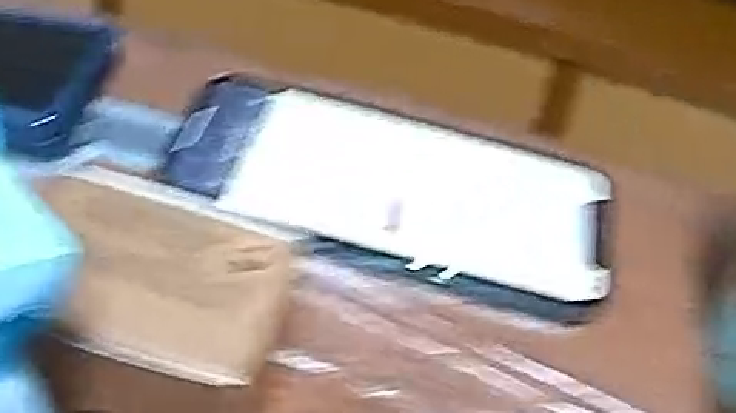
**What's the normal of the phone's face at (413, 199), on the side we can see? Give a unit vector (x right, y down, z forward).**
x=0.17, y=-0.74, z=-0.65

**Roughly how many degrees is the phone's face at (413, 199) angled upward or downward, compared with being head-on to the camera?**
up by 49 degrees

